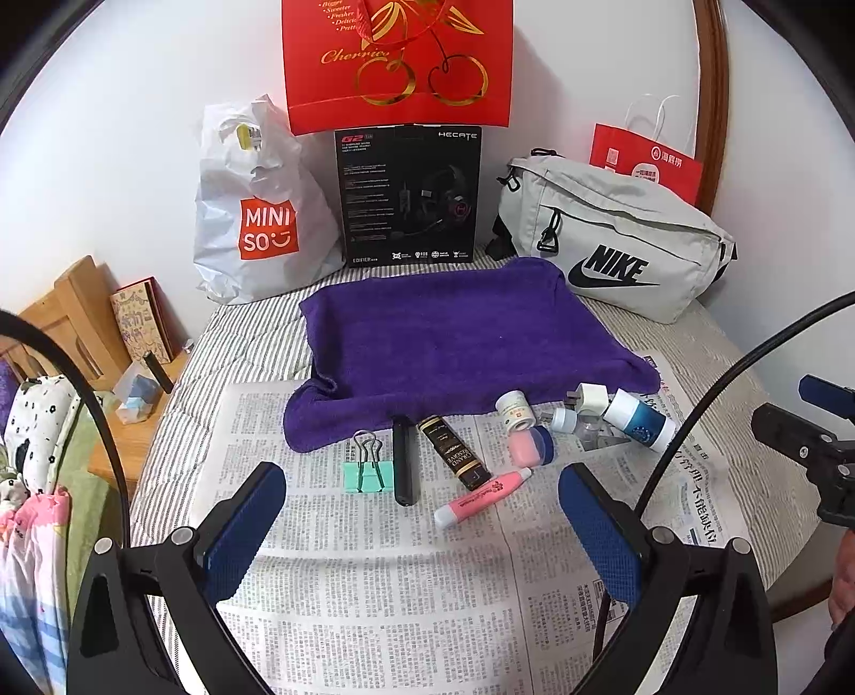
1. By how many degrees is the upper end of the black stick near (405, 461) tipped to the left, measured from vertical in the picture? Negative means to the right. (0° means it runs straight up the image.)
2
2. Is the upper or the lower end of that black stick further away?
Upper.
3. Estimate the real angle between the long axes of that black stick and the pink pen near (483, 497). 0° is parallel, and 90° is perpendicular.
65°.
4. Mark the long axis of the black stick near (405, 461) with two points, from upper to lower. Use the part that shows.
(404, 417) and (406, 506)
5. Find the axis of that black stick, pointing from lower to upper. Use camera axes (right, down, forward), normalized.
(-0.07, -0.66, 0.75)
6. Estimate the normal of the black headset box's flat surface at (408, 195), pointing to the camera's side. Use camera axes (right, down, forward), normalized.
(0.10, 0.67, -0.74)
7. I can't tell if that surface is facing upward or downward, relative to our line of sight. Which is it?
Down.
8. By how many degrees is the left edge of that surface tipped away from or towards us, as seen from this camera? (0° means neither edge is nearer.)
3° towards.
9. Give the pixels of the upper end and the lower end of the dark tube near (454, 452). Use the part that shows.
(427, 417) and (482, 486)
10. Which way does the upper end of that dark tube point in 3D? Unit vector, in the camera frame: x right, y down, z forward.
(-0.54, -0.56, 0.63)
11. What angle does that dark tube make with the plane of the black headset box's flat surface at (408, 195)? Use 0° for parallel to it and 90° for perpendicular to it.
63°.
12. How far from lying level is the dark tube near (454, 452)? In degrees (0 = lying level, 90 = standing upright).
1°.
